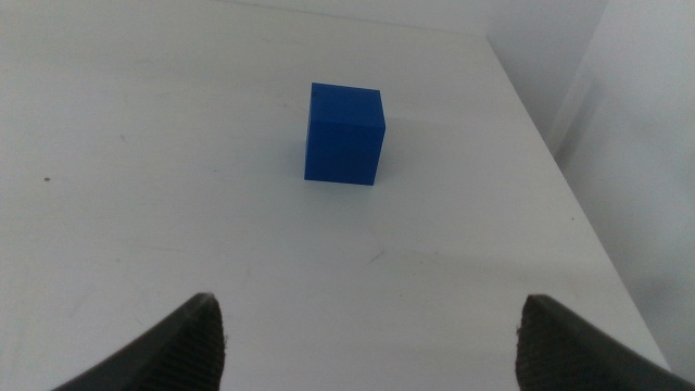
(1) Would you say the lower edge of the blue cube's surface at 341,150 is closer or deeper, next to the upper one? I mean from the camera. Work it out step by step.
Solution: Normal (right, down, forward): [0.01, 0.65, -0.76]
Result: deeper
